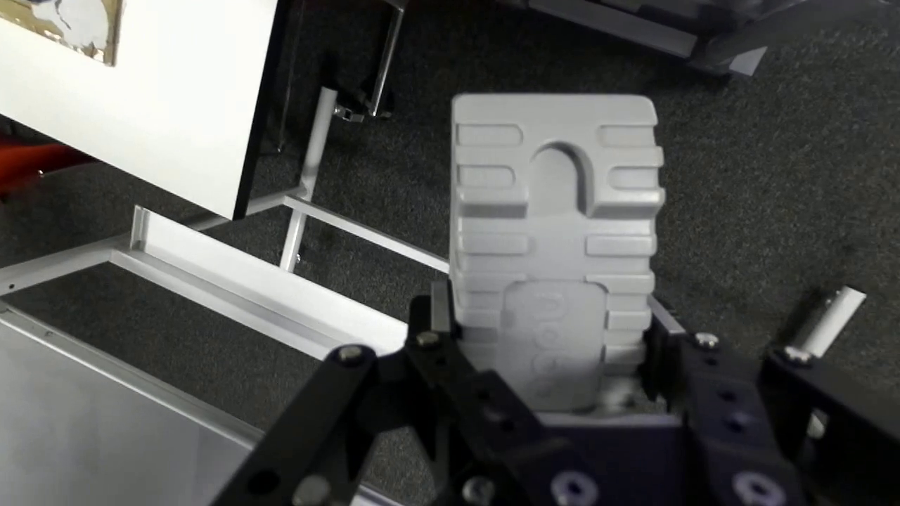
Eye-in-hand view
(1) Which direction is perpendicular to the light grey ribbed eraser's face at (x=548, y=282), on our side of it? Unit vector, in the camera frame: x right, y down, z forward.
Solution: [0.05, 0.20, -0.98]
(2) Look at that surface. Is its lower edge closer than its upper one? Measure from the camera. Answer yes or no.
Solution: no
